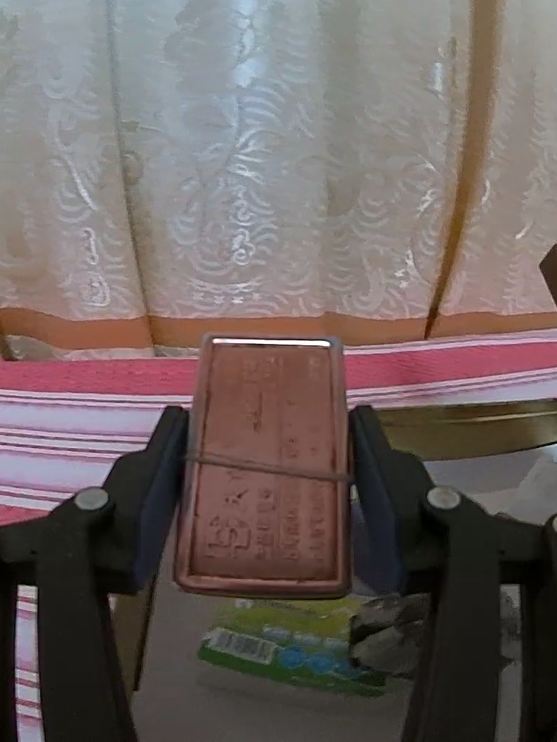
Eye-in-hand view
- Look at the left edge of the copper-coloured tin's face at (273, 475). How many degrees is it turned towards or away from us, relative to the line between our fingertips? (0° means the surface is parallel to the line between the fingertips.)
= towards by 1 degree
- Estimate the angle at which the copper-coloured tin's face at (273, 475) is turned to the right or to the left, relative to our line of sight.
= right by 3 degrees
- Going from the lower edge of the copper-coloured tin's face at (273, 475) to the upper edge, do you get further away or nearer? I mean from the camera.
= further away
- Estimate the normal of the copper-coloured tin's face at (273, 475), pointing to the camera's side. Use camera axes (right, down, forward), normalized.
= [0.05, -0.50, -0.87]
